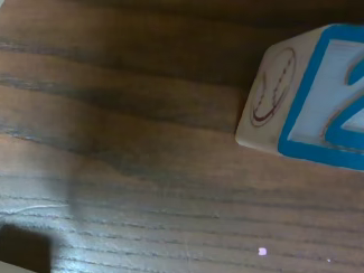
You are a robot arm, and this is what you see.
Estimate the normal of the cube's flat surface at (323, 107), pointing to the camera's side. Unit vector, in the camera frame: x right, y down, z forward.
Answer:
(0.18, 0.06, -0.98)
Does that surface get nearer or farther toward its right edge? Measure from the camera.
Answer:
Farther.
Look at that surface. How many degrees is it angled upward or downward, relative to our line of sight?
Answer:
Downward by 1°.
